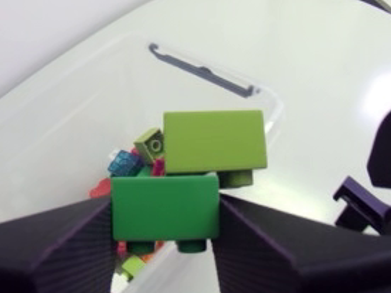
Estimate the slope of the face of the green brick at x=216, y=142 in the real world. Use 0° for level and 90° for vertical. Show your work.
Normal (right, down, forward): [0.12, -0.10, -0.99]
Up: [0.03, -0.62, -0.78]
Result: 33 degrees.

